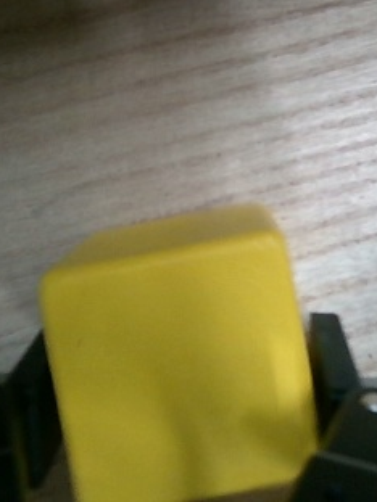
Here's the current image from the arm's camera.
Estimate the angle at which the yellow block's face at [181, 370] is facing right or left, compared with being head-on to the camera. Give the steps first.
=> Normal (right, down, forward): [-0.09, 0.17, -0.98]
Result: left by 6 degrees
